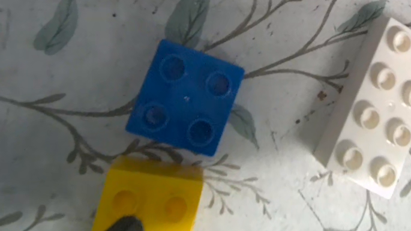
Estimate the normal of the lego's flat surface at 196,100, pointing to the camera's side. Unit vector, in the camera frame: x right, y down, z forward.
x=0.05, y=0.16, z=-0.99
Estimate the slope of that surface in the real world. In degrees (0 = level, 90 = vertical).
2°
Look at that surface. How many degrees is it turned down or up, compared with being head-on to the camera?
7° down
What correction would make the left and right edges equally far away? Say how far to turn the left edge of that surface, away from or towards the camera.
turn it 2° away from the camera
